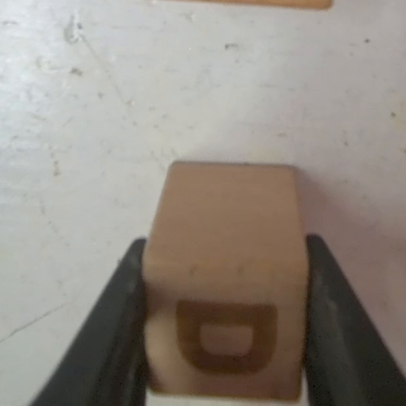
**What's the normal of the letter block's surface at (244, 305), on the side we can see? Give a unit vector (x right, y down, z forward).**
(-0.05, 0.51, -0.86)

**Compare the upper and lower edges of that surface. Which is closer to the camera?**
Upper

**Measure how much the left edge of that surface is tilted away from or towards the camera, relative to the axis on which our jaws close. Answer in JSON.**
{"direction": "towards", "degrees": 1}

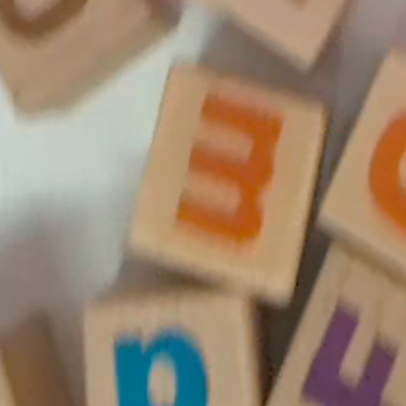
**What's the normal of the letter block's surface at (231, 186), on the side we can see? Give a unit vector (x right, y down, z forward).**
(-0.13, 0.07, -0.99)

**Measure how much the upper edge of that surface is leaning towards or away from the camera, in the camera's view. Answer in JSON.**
{"direction": "towards", "degrees": 3}

